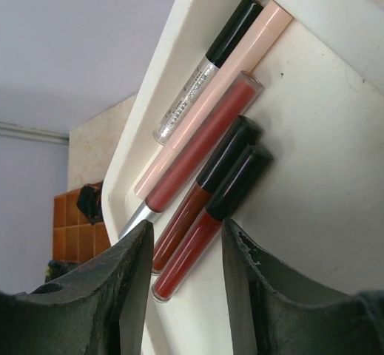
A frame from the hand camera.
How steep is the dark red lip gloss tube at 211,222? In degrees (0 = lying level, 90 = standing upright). 1°
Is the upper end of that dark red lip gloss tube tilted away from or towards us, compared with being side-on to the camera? towards
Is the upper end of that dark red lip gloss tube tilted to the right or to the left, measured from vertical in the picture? right
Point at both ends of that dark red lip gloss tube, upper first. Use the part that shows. 264,147 and 155,299
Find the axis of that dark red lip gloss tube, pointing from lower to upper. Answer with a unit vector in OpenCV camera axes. x=0.47, y=-0.76, z=-0.45
